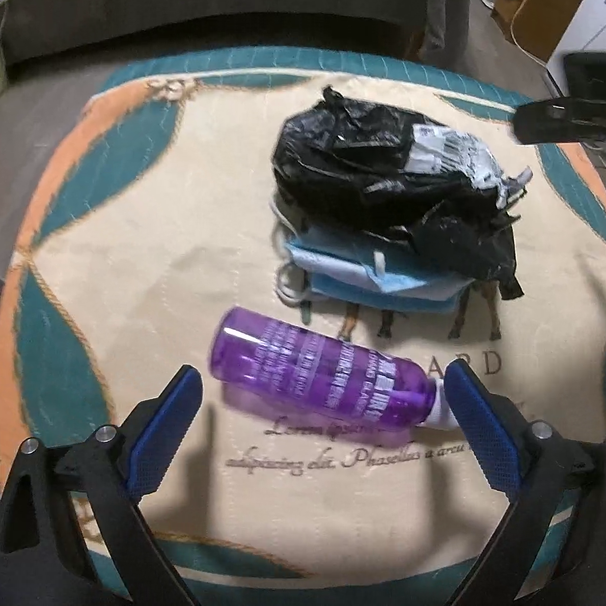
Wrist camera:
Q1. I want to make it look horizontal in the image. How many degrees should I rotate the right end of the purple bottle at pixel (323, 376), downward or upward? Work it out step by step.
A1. Ends: right (434, 407); left (215, 336)
Result: turn it up by 18 degrees

